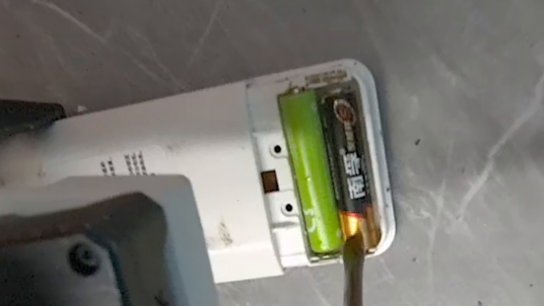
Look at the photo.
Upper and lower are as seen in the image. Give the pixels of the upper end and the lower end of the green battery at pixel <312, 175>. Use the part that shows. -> <295, 90> and <328, 255>
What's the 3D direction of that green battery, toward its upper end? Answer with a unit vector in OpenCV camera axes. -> (-0.22, -0.97, -0.08)
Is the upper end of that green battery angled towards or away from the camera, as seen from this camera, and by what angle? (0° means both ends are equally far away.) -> 7° towards the camera
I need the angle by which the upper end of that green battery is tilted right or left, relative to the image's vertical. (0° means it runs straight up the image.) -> 11° left
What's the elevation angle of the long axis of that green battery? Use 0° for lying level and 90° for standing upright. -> 6°
